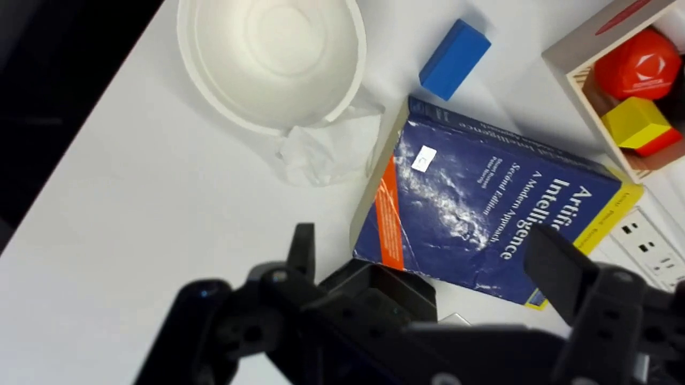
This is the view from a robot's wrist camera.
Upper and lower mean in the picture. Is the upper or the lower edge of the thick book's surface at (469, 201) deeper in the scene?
the lower edge
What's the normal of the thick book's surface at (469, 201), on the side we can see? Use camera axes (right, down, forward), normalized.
[-0.03, 0.47, -0.88]
